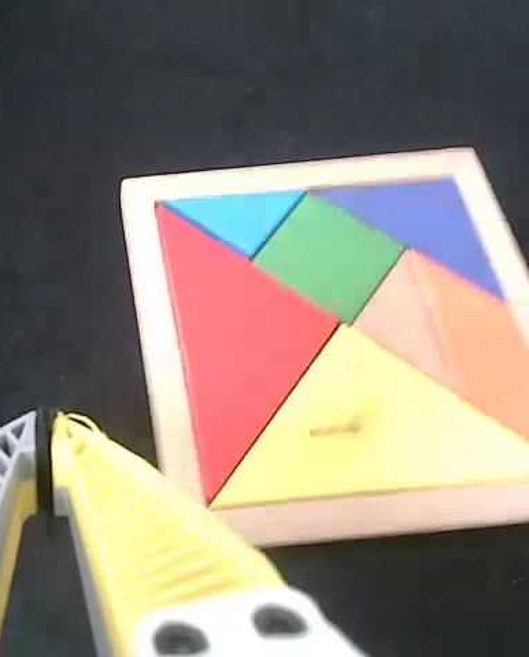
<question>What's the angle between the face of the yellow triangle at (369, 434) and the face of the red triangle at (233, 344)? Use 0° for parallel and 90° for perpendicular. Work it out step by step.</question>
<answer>Normal (right, down, forward): x=0.22, y=-0.39, z=-0.90
Other normal: x=0.27, y=-0.38, z=-0.88
Result: 3°.</answer>
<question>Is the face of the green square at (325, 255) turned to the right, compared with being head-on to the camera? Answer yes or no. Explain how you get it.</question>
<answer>Normal (right, down, forward): x=0.23, y=-0.38, z=-0.90
Result: Yes.</answer>
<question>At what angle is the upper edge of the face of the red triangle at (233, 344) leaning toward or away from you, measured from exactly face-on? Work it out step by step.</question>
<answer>Normal (right, down, forward): x=0.27, y=-0.38, z=-0.88
Result: Away by 22°.</answer>
